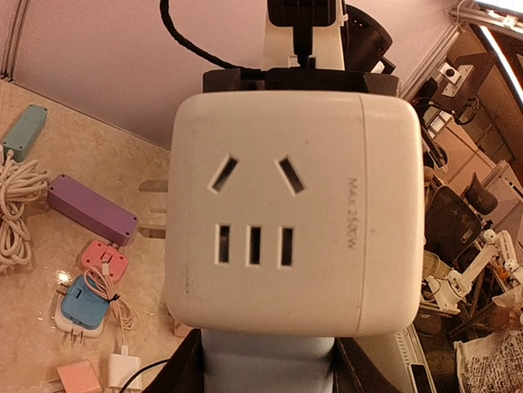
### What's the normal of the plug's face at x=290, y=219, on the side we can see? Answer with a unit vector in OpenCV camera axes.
x=-0.08, y=-0.09, z=-0.99

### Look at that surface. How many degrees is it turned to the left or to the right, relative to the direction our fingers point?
5° left.

